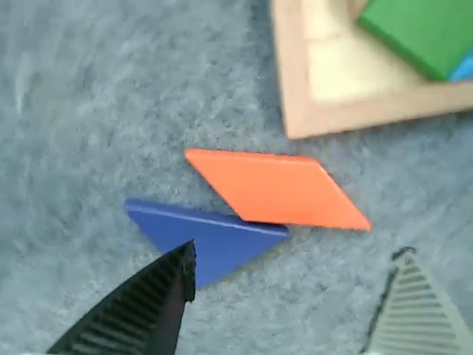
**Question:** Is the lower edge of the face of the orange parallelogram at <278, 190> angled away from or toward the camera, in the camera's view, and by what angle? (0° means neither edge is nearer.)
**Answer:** 17° away.

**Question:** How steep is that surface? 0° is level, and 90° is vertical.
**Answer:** 3°.

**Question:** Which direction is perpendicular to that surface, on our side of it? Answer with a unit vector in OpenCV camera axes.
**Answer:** (0.02, 0.26, -0.96)

